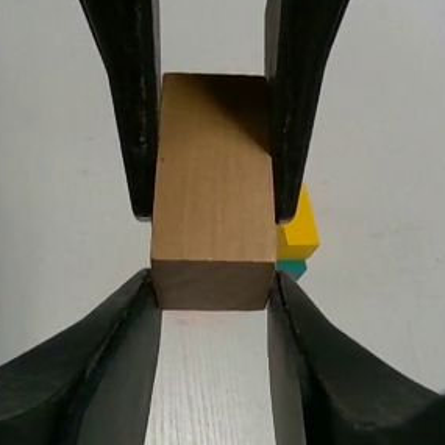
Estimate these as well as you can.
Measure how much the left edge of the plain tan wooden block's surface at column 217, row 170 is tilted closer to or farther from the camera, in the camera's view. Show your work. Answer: Normal (right, down, forward): (0.06, -0.48, -0.87)
Result: Closer by 4°
